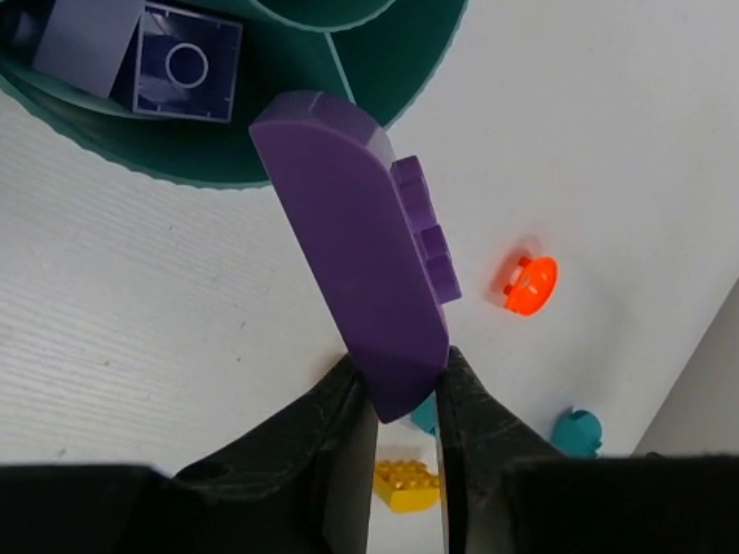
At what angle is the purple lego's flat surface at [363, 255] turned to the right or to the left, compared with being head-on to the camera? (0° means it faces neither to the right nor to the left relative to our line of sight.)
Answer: 7° to the left.
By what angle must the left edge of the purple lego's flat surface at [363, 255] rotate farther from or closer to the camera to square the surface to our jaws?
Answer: Turn it 1° closer to the camera.
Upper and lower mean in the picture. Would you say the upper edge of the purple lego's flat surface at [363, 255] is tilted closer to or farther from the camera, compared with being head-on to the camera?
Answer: Closer to the camera.
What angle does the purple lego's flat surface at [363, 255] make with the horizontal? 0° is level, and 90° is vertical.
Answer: 44°.
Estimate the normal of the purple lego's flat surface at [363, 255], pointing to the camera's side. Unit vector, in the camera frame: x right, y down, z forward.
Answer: x=-0.11, y=0.41, z=-0.91
